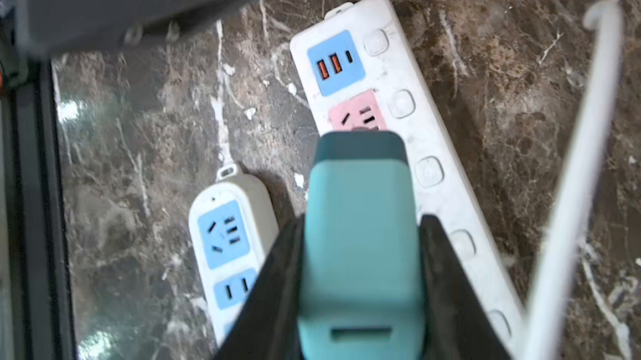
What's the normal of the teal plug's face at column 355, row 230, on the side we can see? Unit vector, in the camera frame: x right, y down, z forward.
[-0.07, -0.59, -0.80]
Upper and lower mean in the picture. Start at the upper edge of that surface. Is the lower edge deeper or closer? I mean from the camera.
Closer
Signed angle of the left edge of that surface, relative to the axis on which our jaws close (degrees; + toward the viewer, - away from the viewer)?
0
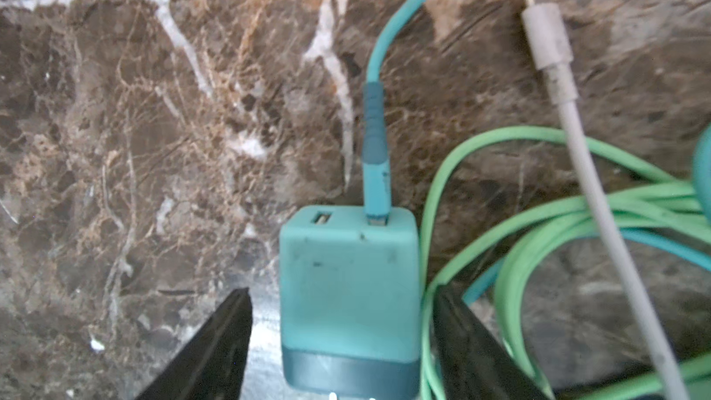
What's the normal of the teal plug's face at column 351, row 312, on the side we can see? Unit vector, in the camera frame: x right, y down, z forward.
[-0.15, 0.25, -0.96]
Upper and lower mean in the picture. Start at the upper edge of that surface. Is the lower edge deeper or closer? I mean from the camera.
Deeper
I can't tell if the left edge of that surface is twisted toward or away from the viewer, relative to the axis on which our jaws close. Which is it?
Away from the viewer
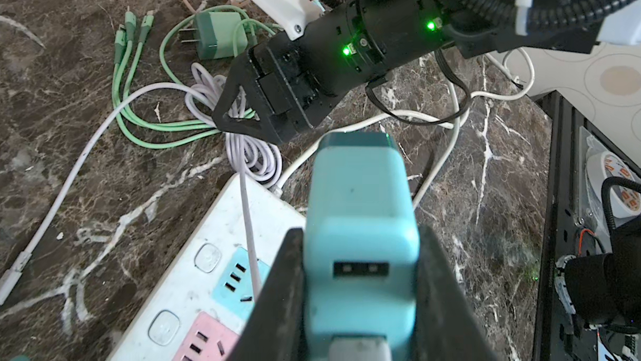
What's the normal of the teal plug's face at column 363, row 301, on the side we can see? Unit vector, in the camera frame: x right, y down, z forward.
[-0.13, 0.48, -0.87]
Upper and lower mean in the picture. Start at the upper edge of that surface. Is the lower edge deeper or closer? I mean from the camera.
Deeper
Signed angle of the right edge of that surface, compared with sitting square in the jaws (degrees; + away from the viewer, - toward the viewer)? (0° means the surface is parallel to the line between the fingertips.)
-2
